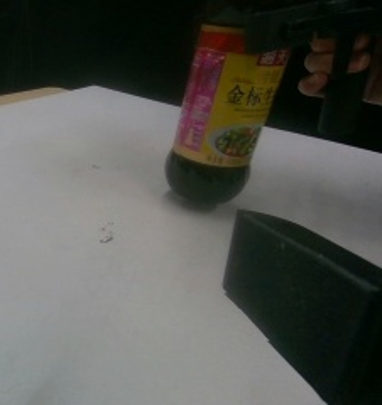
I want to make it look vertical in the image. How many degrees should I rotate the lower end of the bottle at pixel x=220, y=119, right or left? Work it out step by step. Ends: lower x=199, y=203; upper x=244, y=24
Result: Turn it 14 degrees right.
